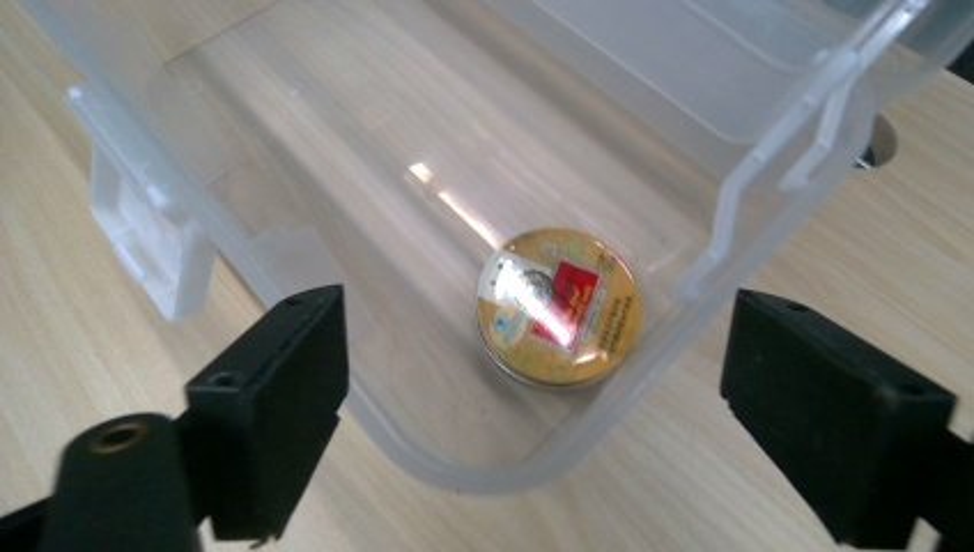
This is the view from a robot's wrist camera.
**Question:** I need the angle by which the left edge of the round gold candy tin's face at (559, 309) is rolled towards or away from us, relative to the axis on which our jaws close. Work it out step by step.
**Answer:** Normal (right, down, forward): x=-0.02, y=-0.33, z=-0.94
Line between the fingertips: x=1.00, y=0.01, z=0.01
Result: 2 deg away

